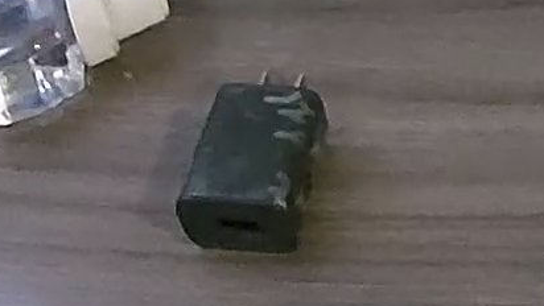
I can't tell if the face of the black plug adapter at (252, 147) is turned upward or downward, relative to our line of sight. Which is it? Up.
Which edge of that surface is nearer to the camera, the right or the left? Right.
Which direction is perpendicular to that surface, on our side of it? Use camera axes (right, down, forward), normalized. [-0.23, -0.68, -0.70]
